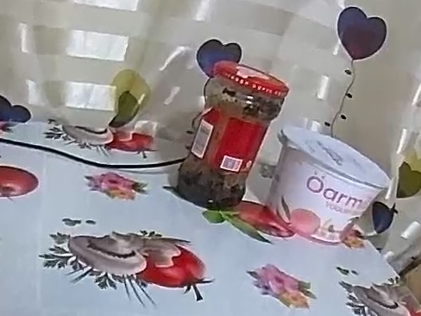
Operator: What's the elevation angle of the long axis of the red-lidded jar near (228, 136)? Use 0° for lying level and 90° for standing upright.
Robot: 89 deg
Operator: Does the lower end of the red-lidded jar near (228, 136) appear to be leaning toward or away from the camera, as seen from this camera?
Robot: away from the camera
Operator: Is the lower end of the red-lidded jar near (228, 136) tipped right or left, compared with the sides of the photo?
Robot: left
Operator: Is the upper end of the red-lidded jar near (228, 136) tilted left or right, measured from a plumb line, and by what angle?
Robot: right by 1 deg
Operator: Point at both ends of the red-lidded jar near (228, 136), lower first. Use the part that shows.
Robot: (200, 205) and (256, 69)
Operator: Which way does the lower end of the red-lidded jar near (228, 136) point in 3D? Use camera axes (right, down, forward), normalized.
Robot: x=-0.33, y=0.88, z=0.33
